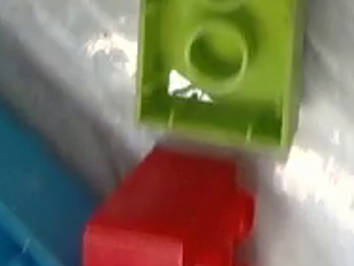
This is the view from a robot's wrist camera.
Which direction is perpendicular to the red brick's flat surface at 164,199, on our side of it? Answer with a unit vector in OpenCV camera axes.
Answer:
[0.00, -0.90, -0.43]
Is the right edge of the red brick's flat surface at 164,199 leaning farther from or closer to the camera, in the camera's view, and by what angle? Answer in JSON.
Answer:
{"direction": "closer", "degrees": 1}
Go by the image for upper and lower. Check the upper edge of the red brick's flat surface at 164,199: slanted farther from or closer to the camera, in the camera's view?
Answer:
Farther.
